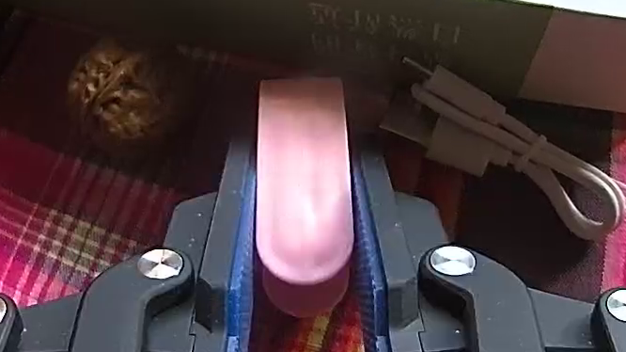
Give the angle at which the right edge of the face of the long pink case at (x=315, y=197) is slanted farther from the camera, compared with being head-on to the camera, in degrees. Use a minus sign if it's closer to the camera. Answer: 0
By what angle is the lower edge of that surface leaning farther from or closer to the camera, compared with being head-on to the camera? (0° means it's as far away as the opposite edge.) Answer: closer by 25°
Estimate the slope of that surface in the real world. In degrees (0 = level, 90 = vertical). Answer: 6°
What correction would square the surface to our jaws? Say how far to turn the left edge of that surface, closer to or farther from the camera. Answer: turn it closer to the camera by 2°
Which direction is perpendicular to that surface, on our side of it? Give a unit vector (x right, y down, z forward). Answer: [0.00, -0.46, -0.89]
